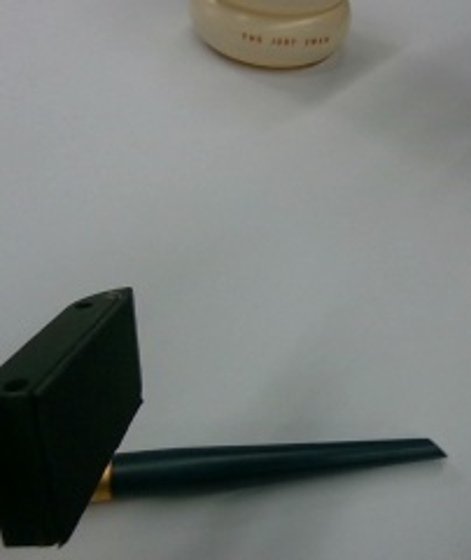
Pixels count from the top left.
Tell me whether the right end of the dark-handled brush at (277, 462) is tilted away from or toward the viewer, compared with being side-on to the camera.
away from the viewer
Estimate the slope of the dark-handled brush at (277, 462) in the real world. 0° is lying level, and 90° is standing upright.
2°
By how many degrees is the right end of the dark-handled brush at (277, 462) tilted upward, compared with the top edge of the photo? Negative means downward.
5
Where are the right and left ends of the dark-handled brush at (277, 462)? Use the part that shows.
(443, 447) and (106, 477)
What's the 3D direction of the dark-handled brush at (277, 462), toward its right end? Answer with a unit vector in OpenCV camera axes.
(1.00, -0.02, 0.10)
